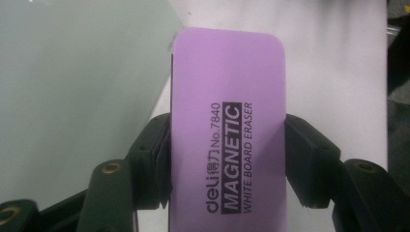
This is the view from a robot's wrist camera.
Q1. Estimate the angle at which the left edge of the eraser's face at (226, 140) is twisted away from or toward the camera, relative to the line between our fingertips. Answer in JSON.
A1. {"direction": "toward", "degrees": 8}

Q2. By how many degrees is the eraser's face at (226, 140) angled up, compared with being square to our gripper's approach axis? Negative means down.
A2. 23

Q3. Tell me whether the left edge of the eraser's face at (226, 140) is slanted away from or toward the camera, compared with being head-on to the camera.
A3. Toward

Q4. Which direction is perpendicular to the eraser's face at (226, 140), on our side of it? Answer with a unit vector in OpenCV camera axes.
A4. (0.13, -0.10, -0.99)

